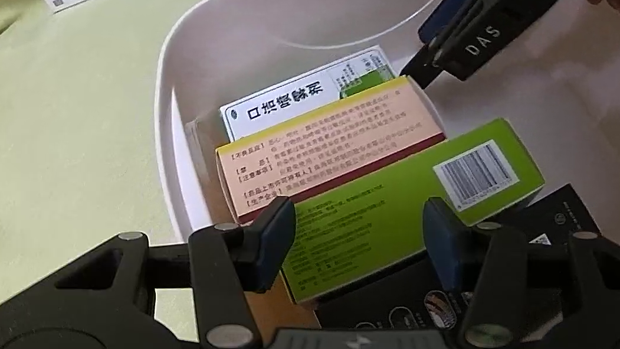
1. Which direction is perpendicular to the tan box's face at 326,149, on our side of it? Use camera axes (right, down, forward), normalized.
x=-0.15, y=-0.47, z=-0.87
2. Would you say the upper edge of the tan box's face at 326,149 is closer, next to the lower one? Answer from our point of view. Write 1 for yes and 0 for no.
0
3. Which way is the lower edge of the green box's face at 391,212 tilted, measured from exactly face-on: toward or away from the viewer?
toward the viewer
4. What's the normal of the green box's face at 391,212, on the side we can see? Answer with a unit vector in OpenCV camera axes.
x=-0.14, y=-0.45, z=-0.88
